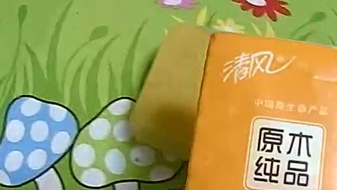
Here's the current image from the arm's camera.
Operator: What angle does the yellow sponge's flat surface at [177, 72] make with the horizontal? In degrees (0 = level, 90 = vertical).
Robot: 3°.
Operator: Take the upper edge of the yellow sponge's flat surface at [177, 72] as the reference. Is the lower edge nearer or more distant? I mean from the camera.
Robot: Nearer.
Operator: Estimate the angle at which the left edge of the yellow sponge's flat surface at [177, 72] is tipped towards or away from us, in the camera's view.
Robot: Towards us by 4°.
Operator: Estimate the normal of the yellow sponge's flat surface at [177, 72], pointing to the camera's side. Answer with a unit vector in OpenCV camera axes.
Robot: [0.03, -0.50, -0.86]
